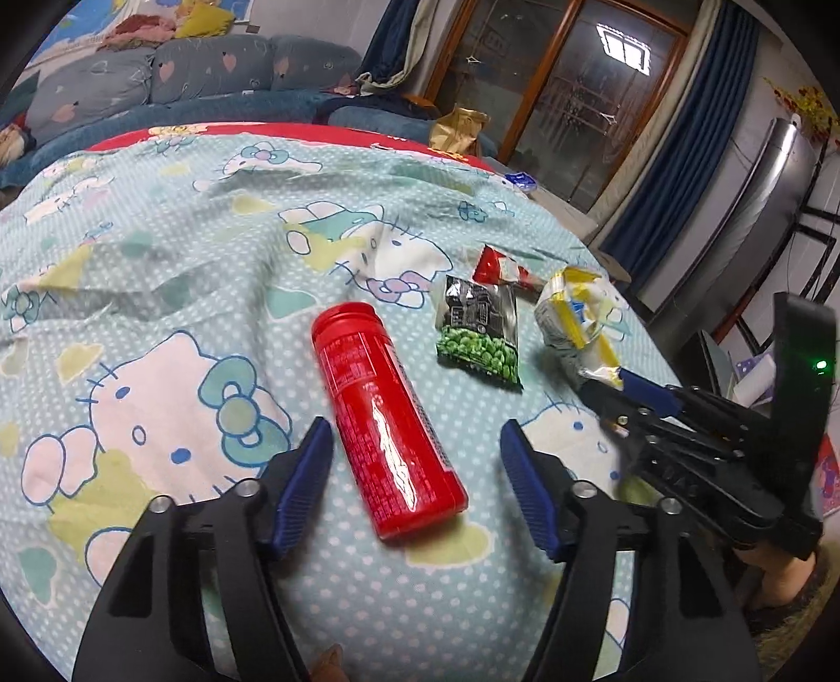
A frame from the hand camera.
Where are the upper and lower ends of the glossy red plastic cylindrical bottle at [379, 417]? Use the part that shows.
[340, 304] and [423, 527]
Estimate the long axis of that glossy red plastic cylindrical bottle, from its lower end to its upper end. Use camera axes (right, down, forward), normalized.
x=-0.37, y=-0.74, z=0.56
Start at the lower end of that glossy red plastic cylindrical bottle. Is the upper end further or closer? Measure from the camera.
Further.
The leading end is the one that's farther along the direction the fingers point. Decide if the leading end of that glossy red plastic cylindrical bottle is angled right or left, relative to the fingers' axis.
Left.
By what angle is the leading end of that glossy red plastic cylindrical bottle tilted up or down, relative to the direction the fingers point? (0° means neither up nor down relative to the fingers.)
Up by 38°.
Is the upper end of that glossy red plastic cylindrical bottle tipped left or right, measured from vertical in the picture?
Left.
